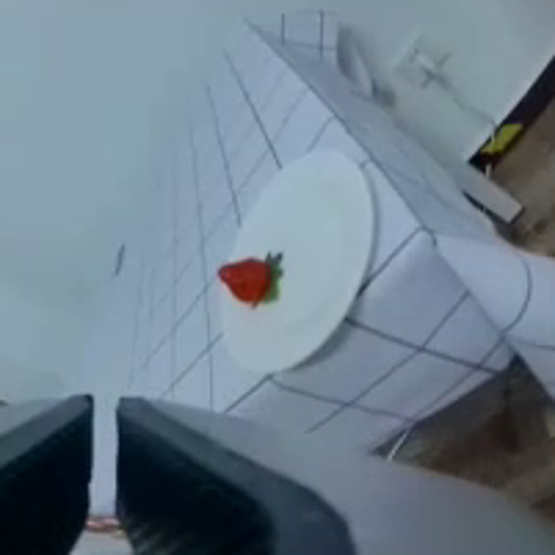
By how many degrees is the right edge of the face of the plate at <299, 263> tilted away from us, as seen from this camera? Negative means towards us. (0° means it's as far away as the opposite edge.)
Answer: -52
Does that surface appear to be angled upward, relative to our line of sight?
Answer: Yes
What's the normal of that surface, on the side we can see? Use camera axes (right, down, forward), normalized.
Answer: x=-0.78, y=-0.30, z=-0.55
